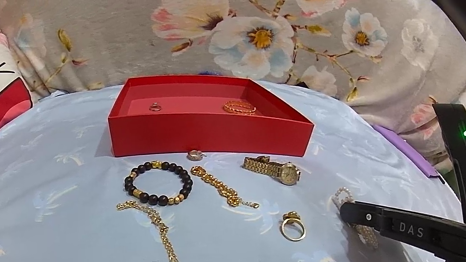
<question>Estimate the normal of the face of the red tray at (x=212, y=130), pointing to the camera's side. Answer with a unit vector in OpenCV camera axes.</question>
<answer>[0.27, 0.41, -0.87]</answer>
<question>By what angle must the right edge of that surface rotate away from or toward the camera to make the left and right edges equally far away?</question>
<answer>Turn it toward the camera by 13 degrees.</answer>
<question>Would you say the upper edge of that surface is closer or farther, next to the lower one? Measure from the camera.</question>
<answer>Closer.</answer>
